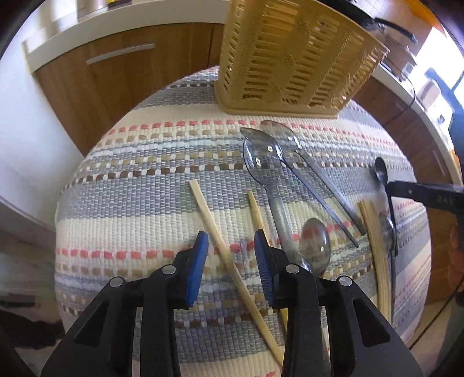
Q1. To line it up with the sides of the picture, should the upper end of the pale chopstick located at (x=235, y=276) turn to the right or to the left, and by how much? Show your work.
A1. Ends: upper (x=191, y=179); lower (x=285, y=365)
Result: Turn it right by 27°.

